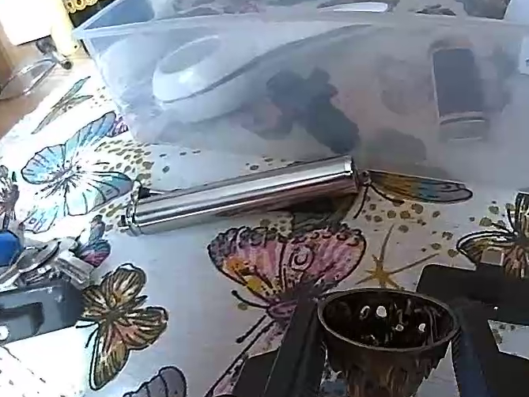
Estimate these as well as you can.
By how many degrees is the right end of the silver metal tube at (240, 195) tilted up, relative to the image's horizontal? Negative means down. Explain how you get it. Ends: right (358, 170); left (124, 222)
Result: 12
